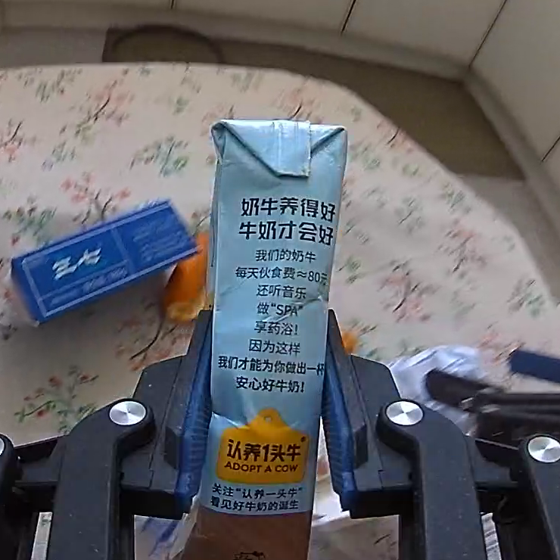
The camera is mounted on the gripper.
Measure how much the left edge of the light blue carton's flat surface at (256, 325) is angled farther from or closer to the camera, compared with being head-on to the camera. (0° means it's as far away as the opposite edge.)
3 deg farther.

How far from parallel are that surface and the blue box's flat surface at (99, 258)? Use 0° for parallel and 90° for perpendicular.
29 deg.

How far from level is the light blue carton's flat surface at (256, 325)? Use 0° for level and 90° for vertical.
33 deg.

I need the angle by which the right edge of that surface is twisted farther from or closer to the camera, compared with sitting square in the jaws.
2 deg closer.

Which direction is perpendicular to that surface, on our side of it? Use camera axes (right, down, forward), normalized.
x=0.00, y=-0.06, z=-1.00

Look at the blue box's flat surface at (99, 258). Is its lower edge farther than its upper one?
No.

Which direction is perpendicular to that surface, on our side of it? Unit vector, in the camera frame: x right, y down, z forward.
x=0.45, y=-0.23, z=-0.86

